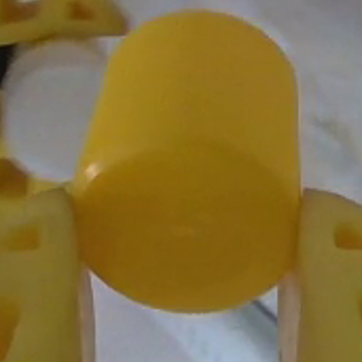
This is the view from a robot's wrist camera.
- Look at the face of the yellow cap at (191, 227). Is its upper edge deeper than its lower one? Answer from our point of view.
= no
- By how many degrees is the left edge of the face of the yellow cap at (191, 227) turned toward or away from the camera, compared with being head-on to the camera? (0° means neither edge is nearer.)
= 5° away
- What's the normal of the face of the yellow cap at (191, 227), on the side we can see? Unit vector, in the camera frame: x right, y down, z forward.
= (-0.08, 0.55, -0.83)
